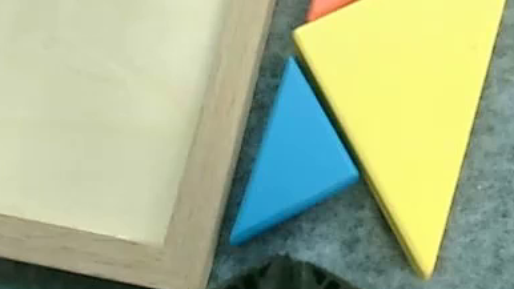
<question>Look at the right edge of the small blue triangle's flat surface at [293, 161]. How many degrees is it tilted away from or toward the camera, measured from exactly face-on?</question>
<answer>Toward the camera by 2 deg.</answer>
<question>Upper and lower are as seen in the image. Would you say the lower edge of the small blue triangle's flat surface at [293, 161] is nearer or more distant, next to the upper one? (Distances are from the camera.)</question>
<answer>Nearer.</answer>
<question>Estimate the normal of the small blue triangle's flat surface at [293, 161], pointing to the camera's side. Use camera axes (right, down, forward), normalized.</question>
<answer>x=-0.09, y=-0.27, z=-0.96</answer>
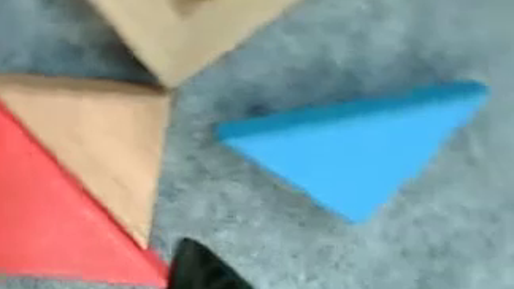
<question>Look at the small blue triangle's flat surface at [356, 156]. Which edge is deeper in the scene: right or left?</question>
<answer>The right edge.</answer>
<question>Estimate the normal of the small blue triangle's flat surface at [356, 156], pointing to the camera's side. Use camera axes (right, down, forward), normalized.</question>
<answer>x=0.25, y=0.45, z=-0.86</answer>
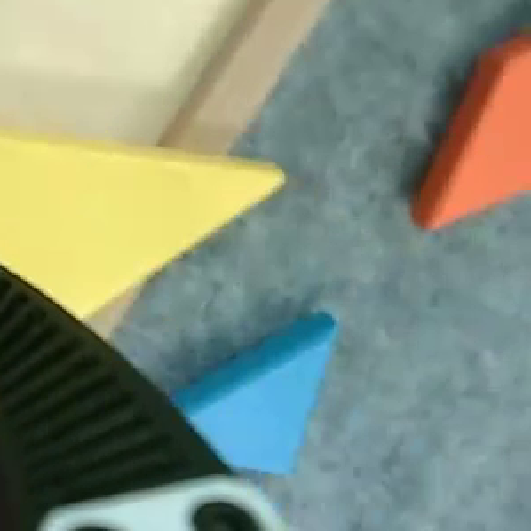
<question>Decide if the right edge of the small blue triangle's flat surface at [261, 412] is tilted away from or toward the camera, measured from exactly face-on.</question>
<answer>Away from the camera.</answer>
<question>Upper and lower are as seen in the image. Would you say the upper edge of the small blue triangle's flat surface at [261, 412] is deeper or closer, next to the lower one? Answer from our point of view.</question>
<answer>Closer.</answer>
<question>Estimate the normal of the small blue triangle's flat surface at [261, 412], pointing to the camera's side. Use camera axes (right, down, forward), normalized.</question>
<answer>x=0.31, y=0.38, z=-0.87</answer>
